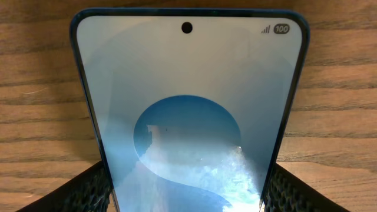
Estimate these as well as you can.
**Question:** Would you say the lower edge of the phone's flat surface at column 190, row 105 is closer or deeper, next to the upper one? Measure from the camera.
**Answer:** deeper

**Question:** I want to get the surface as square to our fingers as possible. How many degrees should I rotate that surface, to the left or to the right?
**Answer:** turn it right by 1°

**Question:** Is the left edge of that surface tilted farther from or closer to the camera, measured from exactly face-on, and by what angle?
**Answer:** farther by 2°

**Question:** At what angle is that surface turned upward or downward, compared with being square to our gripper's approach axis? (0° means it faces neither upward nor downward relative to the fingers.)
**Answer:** down by 1°

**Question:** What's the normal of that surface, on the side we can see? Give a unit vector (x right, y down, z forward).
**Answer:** [-0.03, 0.46, -0.89]

